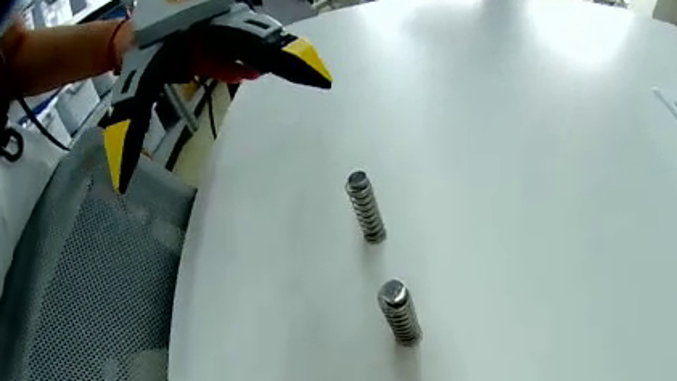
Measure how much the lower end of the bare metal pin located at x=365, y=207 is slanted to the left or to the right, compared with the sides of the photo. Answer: 19° right
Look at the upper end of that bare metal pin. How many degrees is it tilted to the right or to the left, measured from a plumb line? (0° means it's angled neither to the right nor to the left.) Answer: 1° left
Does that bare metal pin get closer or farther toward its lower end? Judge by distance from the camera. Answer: farther
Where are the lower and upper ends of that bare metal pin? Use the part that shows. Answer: x=377, y=242 and x=353, y=172
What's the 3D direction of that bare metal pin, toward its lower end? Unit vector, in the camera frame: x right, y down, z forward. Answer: (0.30, 0.71, 0.63)
